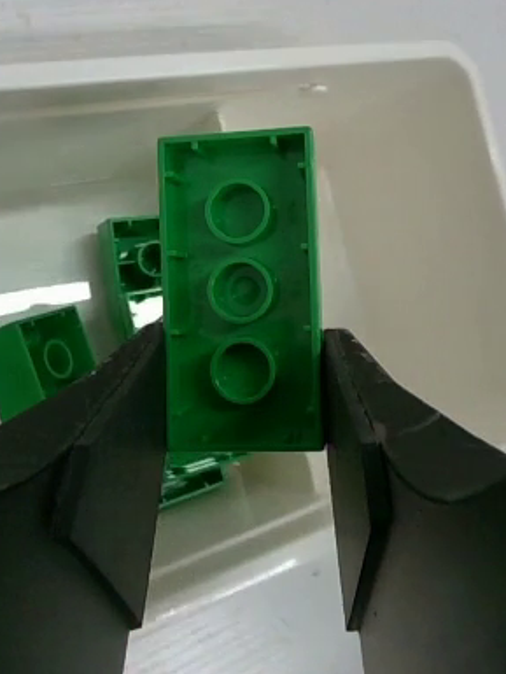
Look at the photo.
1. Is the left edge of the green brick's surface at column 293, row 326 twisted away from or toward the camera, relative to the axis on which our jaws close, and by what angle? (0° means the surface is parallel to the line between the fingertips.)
5° away from the camera
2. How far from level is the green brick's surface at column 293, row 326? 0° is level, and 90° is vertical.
32°
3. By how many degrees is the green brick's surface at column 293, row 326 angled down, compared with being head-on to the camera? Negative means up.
-1
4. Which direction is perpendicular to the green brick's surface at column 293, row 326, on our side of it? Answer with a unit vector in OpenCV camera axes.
[-0.14, -0.01, -0.99]
